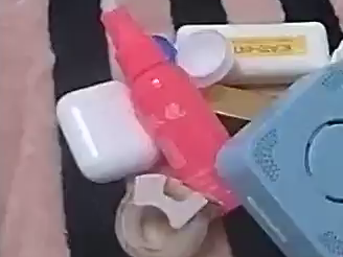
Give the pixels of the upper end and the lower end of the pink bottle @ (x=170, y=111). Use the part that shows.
(x=117, y=6) and (x=225, y=213)

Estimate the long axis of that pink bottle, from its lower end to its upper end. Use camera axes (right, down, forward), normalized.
x=-0.44, y=-0.88, z=0.19

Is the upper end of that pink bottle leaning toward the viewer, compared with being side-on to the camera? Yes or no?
No

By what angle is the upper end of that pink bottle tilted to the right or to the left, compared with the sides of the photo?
Left by 28 degrees

